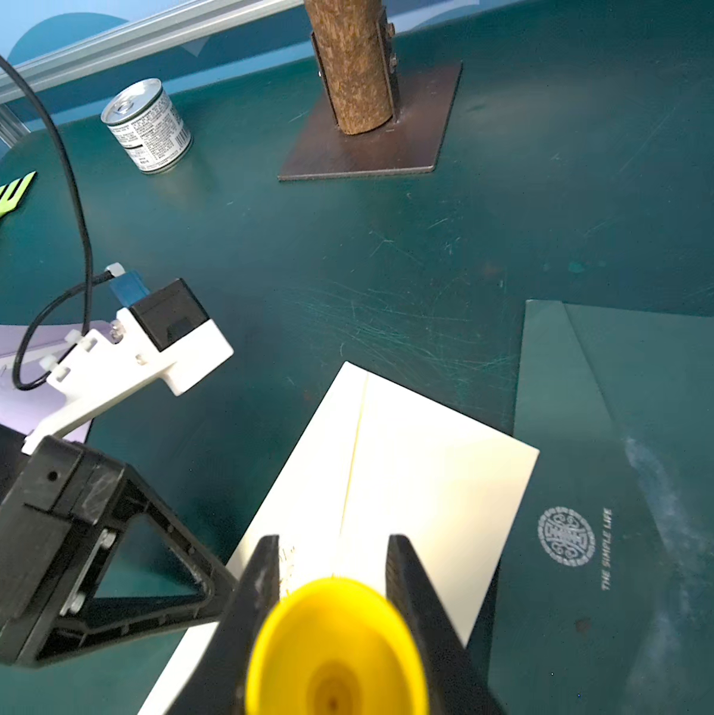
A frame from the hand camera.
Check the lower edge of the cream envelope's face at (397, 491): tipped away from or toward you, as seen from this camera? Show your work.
Normal (right, down, forward): [-0.23, -0.51, -0.83]
Result: Toward me.

